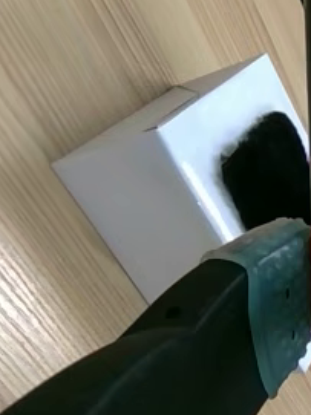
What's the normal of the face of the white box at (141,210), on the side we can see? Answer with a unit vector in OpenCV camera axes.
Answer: [-0.57, 0.53, -0.62]
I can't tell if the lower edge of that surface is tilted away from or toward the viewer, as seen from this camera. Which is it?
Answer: Away.
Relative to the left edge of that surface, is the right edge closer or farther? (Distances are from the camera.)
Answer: Closer.
